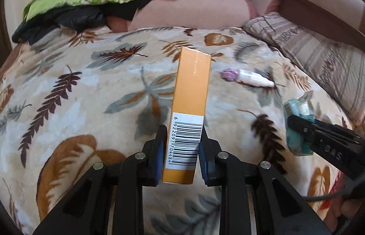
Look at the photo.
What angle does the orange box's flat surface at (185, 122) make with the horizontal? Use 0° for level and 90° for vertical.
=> 44°
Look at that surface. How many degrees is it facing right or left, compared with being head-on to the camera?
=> right by 9°
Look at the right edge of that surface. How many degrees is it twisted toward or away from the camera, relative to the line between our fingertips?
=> away from the camera by 7°
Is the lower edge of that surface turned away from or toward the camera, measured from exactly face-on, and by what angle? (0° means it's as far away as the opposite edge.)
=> away from the camera by 9°
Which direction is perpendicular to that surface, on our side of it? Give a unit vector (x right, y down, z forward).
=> [0.13, 0.12, -0.98]
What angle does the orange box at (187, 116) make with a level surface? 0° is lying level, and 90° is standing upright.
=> 43°
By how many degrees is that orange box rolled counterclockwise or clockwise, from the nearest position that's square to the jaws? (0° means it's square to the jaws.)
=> clockwise by 8°
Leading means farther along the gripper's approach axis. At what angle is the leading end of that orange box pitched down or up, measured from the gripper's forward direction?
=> up by 70°
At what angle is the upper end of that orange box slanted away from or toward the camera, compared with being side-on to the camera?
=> toward the camera by 6°
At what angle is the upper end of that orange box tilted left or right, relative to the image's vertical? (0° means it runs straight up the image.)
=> right by 8°
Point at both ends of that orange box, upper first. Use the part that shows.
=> (196, 48) and (177, 184)
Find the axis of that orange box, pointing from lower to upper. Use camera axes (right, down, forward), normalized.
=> [0.14, -0.99, -0.09]
